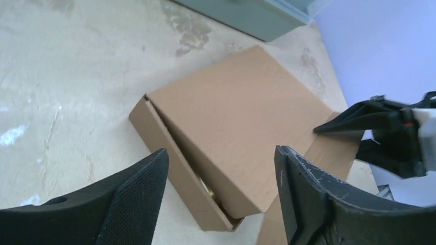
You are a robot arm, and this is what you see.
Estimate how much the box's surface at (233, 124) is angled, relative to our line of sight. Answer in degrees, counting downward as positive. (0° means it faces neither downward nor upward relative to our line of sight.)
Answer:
-35
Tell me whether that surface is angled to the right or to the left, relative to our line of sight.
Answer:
Right
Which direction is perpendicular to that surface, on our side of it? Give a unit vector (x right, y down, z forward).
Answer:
(0.38, -0.52, -0.77)
